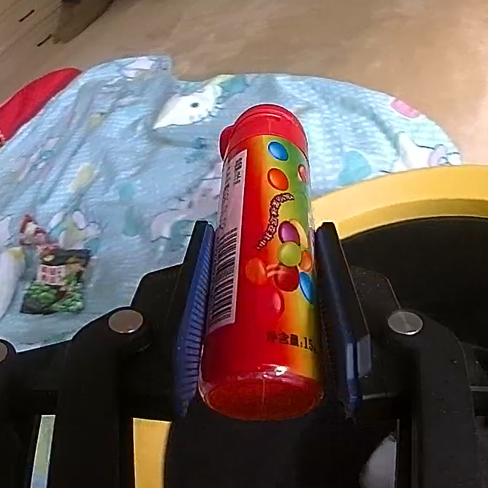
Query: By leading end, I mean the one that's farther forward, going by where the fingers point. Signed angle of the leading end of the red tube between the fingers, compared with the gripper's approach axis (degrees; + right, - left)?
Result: 2
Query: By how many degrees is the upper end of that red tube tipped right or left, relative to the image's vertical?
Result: 3 deg right
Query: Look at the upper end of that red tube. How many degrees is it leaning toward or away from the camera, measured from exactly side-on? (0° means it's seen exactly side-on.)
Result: 38 deg away
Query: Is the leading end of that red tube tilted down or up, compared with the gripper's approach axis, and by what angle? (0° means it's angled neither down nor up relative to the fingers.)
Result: 25 deg up
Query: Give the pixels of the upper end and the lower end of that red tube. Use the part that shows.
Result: <269, 104> and <253, 419>
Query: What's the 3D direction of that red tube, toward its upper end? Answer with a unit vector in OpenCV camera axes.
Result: [0.07, -0.81, 0.58]
